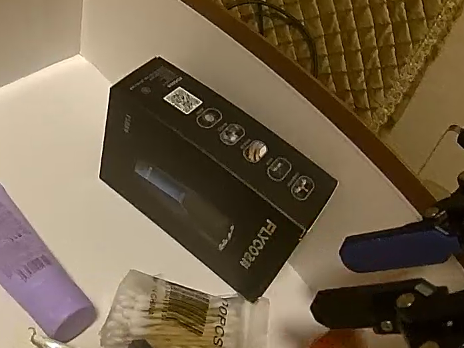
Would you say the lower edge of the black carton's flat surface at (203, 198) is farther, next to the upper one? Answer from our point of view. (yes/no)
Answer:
Yes
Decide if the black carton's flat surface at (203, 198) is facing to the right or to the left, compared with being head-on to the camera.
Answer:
Left
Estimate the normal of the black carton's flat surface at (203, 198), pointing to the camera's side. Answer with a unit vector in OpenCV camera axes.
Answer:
x=-0.53, y=0.51, z=-0.68
